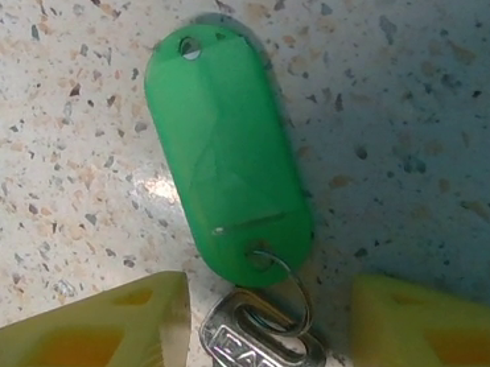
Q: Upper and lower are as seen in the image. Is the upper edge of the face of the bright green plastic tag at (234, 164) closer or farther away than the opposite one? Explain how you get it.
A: Normal (right, down, forward): (-0.14, 0.23, -0.96)
Result: closer
